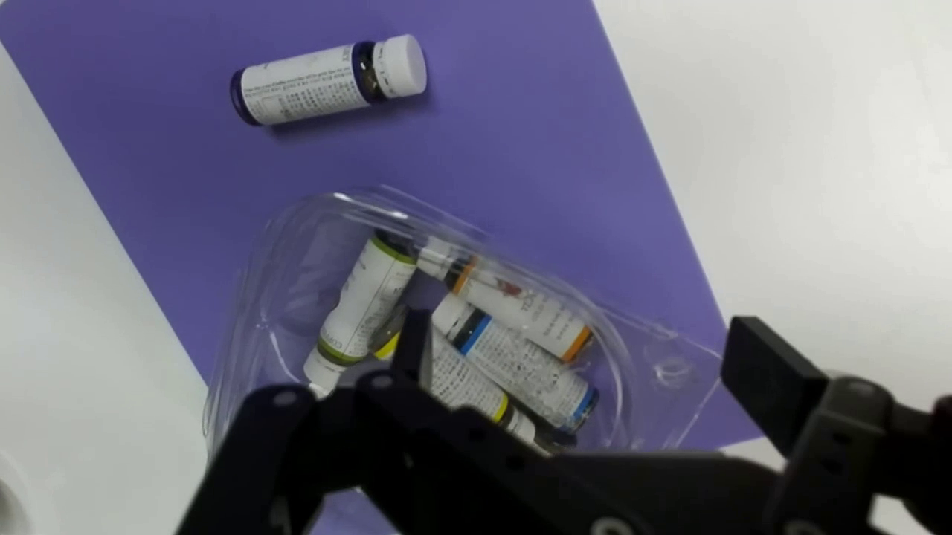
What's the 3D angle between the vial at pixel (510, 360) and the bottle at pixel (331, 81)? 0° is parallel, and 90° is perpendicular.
45°

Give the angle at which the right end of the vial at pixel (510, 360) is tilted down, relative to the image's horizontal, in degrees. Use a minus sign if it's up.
37

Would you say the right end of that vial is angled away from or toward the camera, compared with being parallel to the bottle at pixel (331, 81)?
away

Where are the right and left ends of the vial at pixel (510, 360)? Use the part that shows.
(586, 419) and (438, 305)

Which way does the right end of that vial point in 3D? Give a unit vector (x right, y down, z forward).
[0.80, 0.60, -0.07]

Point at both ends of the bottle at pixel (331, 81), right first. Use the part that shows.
(424, 60) and (232, 103)

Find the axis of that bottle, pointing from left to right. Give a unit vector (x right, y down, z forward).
[0.96, -0.12, -0.24]

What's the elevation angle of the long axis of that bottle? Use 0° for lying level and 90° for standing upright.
2°

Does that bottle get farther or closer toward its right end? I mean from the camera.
closer

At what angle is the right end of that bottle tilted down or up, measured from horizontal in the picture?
13° up

